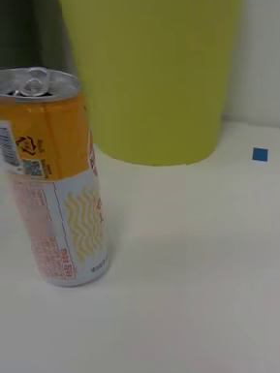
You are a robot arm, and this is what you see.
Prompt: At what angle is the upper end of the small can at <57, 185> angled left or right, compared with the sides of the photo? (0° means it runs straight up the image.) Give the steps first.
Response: Ends: upper <36, 68>; lower <75, 285>
Result: 10° left

